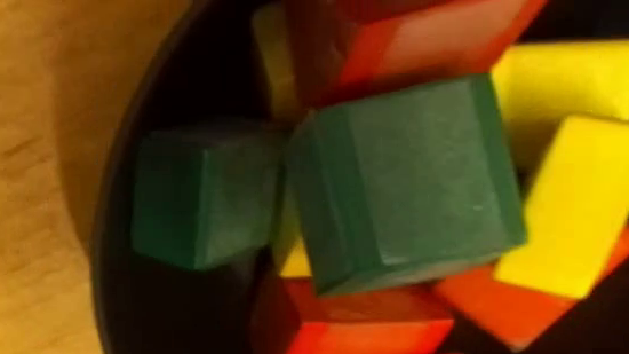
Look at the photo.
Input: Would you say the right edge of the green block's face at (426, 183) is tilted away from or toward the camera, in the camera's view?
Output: Away from the camera
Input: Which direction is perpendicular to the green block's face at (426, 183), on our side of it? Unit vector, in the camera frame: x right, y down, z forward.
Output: (0.26, -0.10, -0.96)
